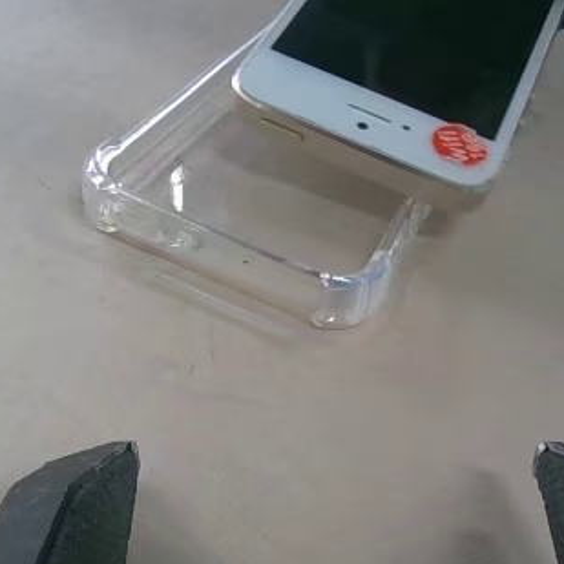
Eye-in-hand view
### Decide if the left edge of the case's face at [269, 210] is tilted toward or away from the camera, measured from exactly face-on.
toward

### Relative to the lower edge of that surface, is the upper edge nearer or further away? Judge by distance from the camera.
further away

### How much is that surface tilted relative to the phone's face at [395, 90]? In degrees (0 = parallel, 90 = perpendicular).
9 degrees

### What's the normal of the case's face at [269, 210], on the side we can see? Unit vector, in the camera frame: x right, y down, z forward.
(0.13, -0.73, -0.67)

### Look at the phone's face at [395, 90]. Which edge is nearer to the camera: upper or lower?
lower

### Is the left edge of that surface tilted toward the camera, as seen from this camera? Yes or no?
yes

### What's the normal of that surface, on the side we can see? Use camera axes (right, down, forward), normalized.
(0.11, -0.62, -0.78)

